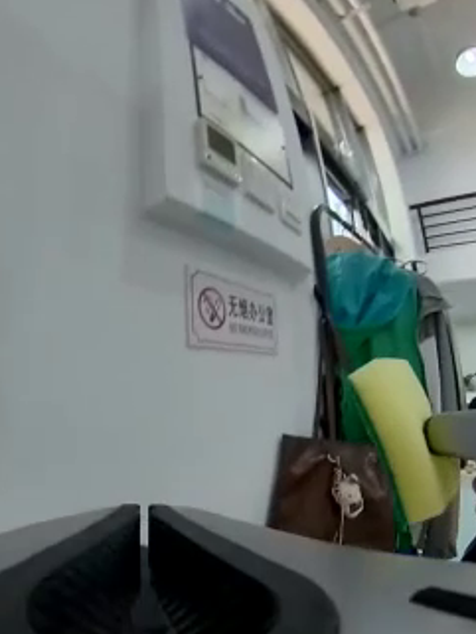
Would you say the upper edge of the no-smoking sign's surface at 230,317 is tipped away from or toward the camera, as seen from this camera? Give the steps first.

Normal (right, down, forward): x=0.82, y=-0.14, z=-0.56
Result: away from the camera

